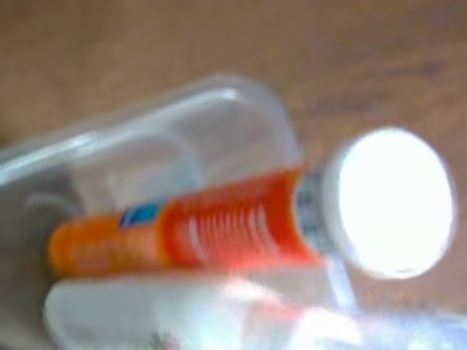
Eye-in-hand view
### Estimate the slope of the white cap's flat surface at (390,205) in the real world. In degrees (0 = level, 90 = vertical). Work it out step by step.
Normal (right, down, forward): [0.69, -0.15, -0.71]
Up: [0.66, -0.17, -0.74]
Result: 3°.

